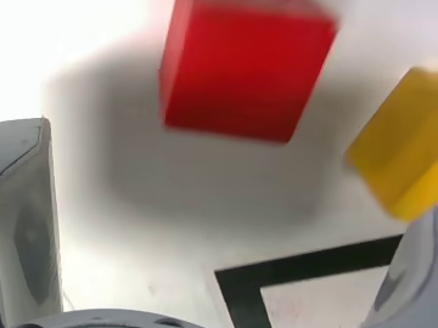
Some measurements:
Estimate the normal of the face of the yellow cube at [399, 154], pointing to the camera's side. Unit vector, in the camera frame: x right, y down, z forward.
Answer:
[-0.88, -0.28, -0.39]
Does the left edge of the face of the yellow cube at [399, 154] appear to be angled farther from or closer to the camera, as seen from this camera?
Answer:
farther from the camera
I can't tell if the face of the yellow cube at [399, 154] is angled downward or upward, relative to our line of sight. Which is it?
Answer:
upward
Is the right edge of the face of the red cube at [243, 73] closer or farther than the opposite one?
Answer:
farther
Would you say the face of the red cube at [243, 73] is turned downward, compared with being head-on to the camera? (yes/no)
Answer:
yes
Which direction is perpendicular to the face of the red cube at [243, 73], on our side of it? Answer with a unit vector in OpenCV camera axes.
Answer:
[0.13, 0.58, -0.80]
